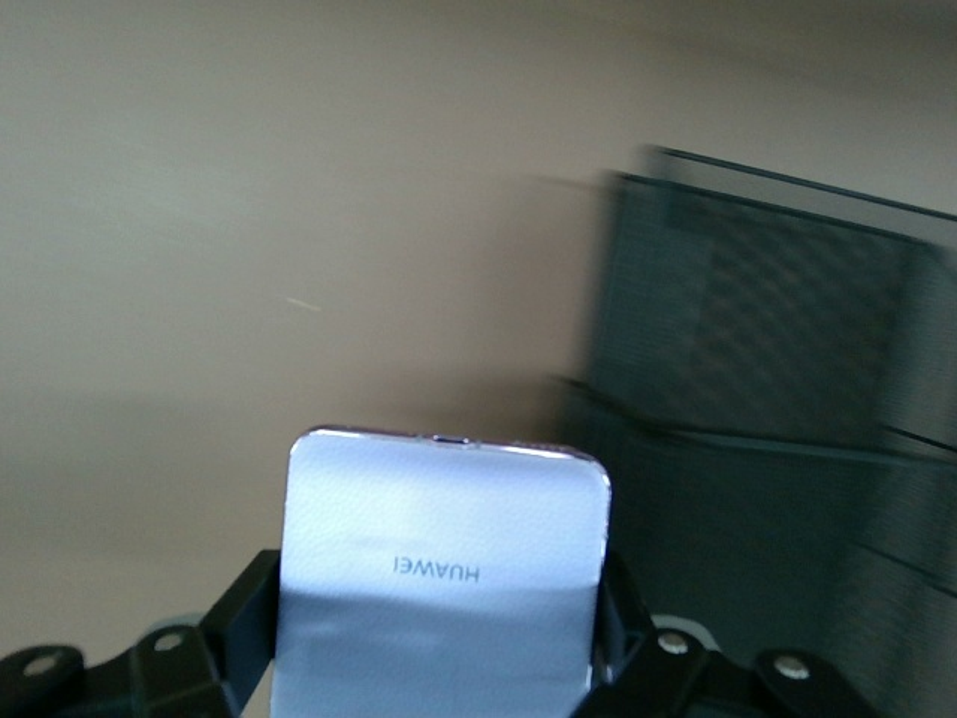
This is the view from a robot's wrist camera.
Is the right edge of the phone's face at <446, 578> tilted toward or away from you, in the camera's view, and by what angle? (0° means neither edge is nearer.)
toward me by 7 degrees

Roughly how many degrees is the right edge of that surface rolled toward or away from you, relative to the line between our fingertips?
toward me by 4 degrees

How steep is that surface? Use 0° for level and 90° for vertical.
13 degrees

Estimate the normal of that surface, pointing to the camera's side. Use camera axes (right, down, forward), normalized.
(-0.06, 0.04, -1.00)

